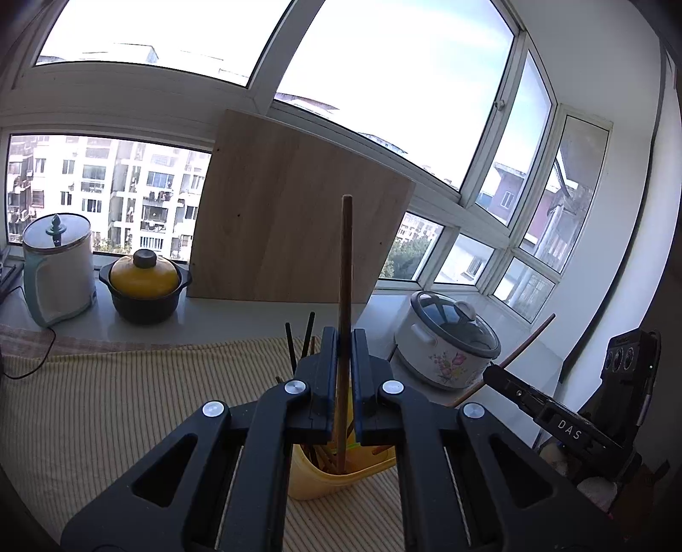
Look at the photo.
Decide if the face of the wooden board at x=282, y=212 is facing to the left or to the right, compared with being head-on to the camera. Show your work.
Normal (right, down, forward): [0.52, 0.48, -0.71]
Result: Right

